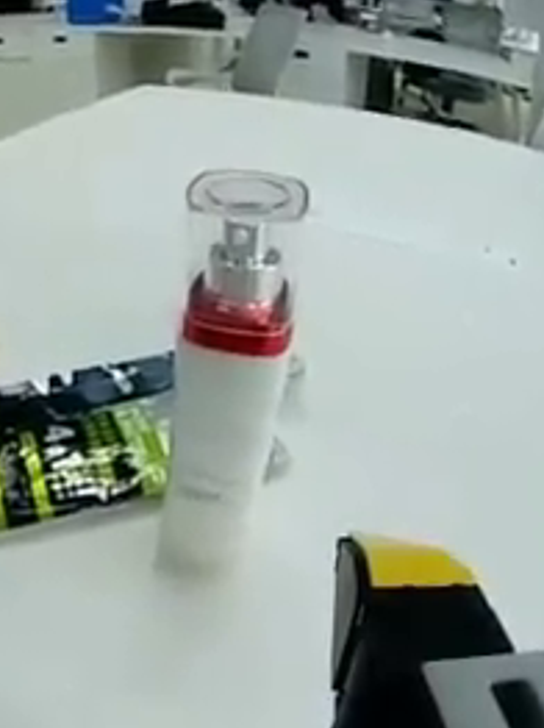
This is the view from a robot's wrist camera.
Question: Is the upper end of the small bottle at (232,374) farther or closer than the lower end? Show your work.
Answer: Ends: upper (254,172); lower (191,572)
Axis, lower to upper (right, down, forward): [0.15, -0.85, -0.51]
Result: Closer

